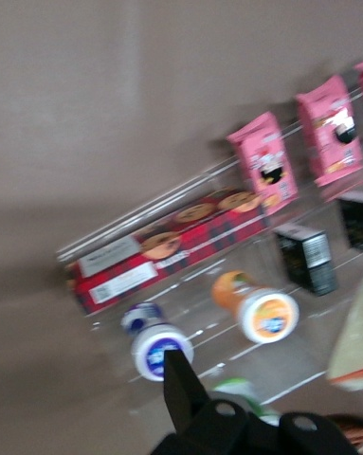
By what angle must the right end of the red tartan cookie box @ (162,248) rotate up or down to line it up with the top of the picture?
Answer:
turn it 26° down
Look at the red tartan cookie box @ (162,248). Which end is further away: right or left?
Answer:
right
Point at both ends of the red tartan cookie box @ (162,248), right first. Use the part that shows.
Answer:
(260,201) and (71,291)
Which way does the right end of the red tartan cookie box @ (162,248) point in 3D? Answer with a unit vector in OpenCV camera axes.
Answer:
(0.87, -0.43, 0.23)
